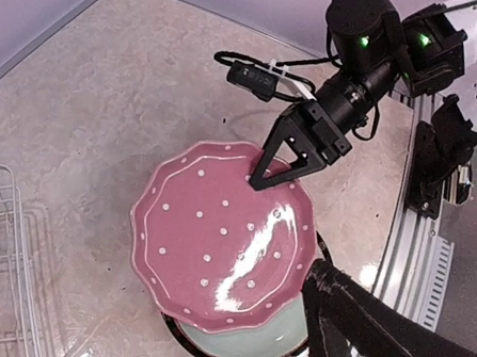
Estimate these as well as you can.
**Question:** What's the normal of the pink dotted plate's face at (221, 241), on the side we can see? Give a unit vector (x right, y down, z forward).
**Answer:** (0.27, -0.16, -0.95)

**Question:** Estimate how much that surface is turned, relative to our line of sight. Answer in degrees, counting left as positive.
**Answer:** -14

